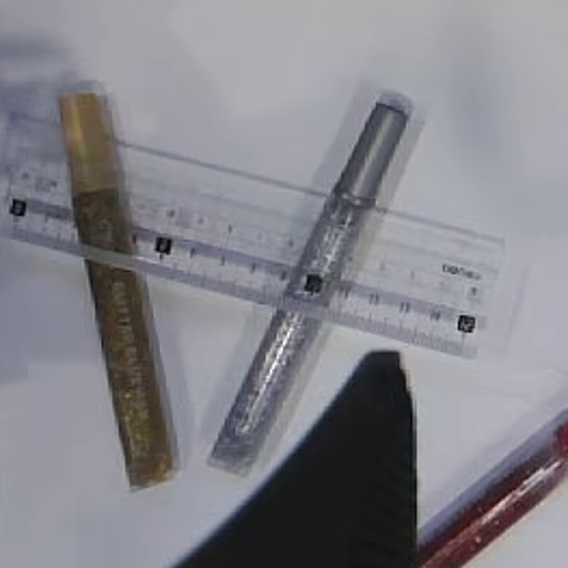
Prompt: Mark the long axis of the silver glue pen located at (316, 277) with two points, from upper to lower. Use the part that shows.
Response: (397, 97) and (228, 471)

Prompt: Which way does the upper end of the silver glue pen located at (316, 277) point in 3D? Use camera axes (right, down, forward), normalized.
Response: [0.38, -0.88, -0.29]

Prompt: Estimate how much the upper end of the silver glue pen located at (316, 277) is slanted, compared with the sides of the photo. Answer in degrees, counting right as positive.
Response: 24

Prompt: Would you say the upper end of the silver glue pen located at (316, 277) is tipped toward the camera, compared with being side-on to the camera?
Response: Yes

